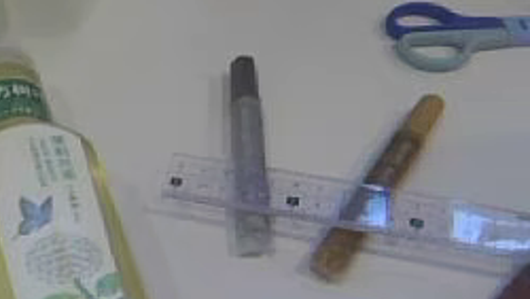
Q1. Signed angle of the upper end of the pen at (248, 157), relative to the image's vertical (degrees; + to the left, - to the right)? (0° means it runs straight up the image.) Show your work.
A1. Ends: upper (242, 56); lower (255, 255)
Result: 4

